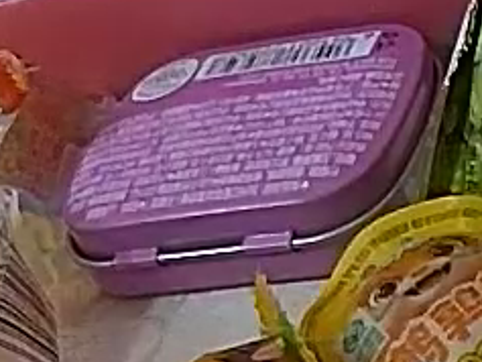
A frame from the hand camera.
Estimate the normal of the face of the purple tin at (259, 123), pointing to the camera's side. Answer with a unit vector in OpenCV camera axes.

(-0.33, -0.75, -0.58)

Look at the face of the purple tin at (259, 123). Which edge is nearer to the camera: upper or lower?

Lower.

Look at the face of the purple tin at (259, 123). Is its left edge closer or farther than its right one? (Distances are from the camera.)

Farther.

